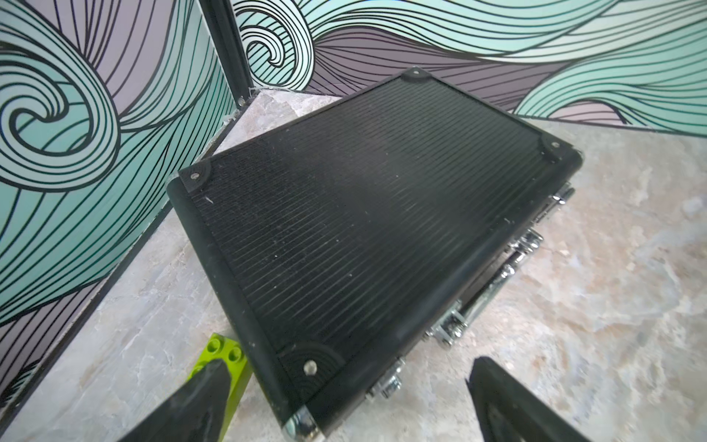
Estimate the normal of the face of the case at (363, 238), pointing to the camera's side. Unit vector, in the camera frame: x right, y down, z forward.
(0.03, -0.58, -0.81)
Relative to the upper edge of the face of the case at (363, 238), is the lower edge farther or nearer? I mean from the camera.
Nearer.
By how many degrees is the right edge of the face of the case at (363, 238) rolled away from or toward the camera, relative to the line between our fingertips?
Away by 1 degree.
